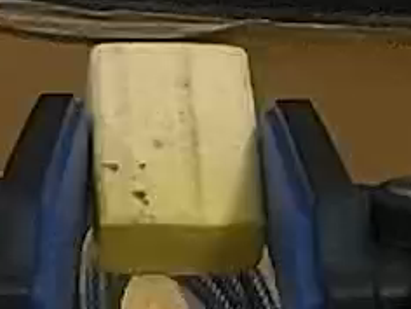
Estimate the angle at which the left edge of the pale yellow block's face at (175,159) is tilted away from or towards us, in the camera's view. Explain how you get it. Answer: Normal (right, down, forward): x=0.05, y=-0.44, z=-0.89
Result: 2° towards us
